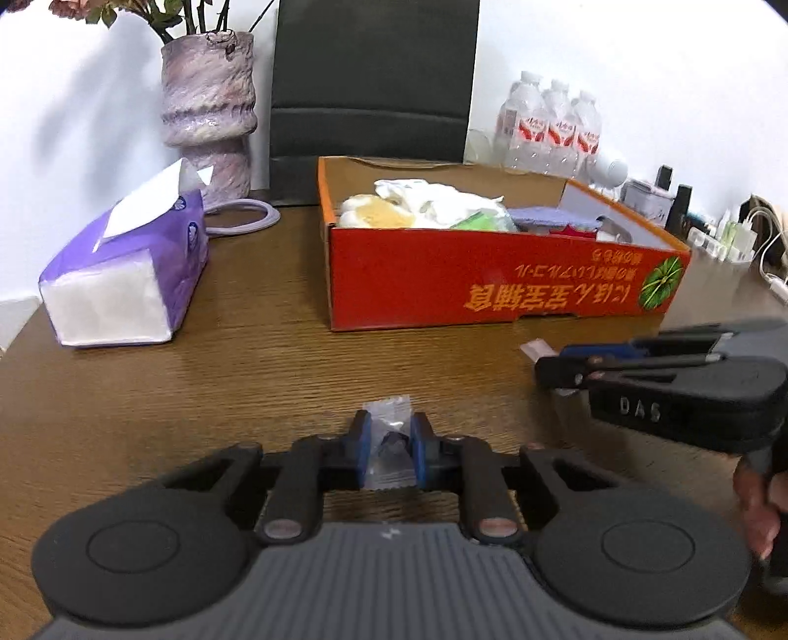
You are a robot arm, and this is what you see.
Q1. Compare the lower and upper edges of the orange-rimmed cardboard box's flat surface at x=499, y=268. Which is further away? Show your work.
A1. Normal (right, down, forward): x=0.20, y=0.62, z=-0.76
Result: The lower edge

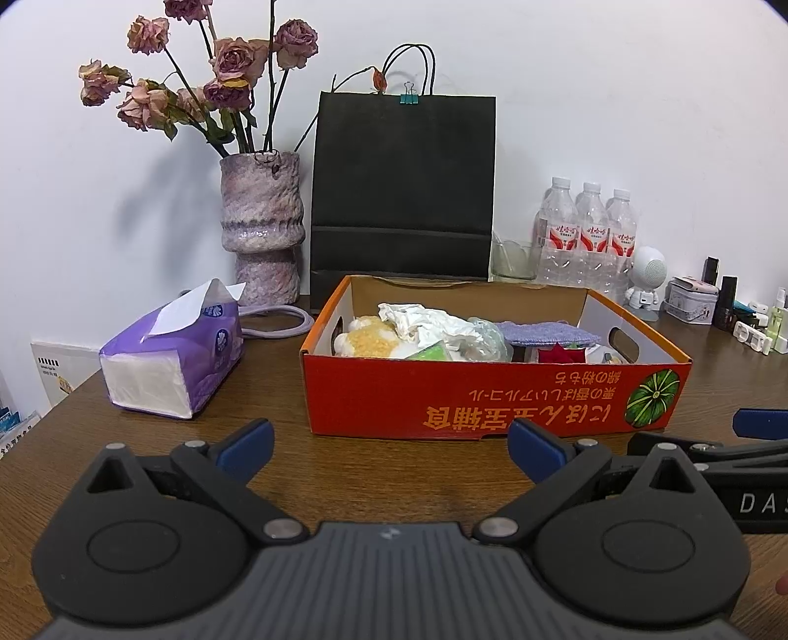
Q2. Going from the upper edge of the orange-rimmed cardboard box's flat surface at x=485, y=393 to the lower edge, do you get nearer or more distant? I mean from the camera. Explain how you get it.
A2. Normal (right, down, forward): x=-0.03, y=0.41, z=-0.91
Result: More distant

